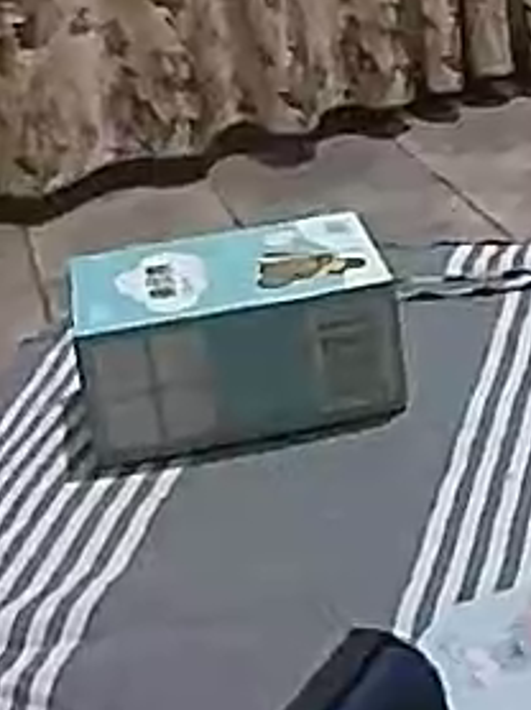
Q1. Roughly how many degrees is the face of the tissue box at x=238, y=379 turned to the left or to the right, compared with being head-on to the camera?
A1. right by 6°

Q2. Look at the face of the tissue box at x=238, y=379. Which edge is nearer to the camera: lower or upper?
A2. upper

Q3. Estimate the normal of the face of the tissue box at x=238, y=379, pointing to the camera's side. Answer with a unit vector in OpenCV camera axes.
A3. x=0.12, y=0.32, z=-0.94

